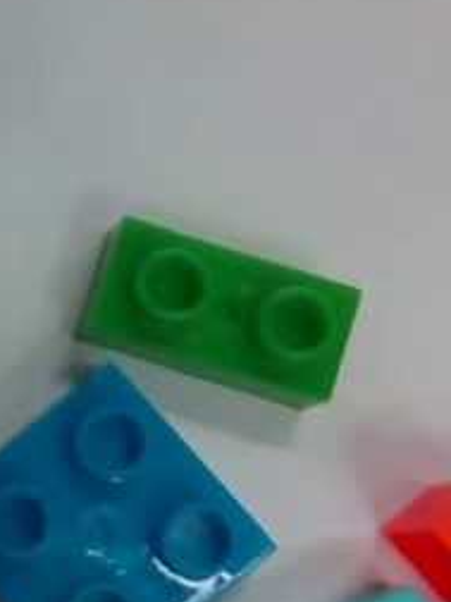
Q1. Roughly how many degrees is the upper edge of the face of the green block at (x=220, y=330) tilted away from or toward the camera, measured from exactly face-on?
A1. away by 6 degrees

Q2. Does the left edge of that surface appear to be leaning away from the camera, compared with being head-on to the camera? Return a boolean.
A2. false

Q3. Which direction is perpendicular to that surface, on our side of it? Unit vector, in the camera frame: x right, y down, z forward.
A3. x=0.21, y=-0.13, z=-0.97

